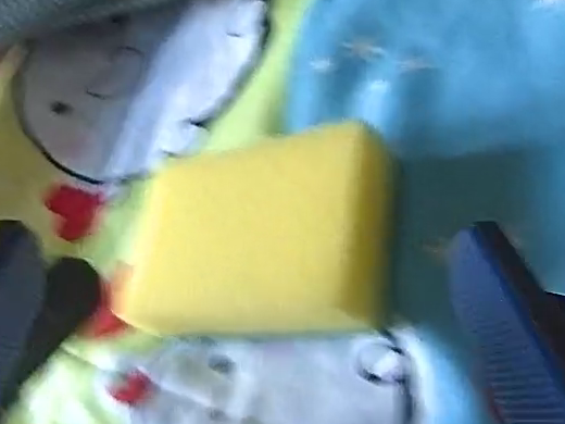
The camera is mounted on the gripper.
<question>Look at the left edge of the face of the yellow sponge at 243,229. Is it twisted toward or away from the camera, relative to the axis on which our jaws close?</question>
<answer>away from the camera</answer>
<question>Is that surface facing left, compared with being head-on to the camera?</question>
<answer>yes</answer>
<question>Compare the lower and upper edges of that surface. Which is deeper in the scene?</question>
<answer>the upper edge</answer>
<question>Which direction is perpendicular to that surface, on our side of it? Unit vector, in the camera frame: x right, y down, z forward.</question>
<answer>[-0.57, -0.39, -0.72]</answer>
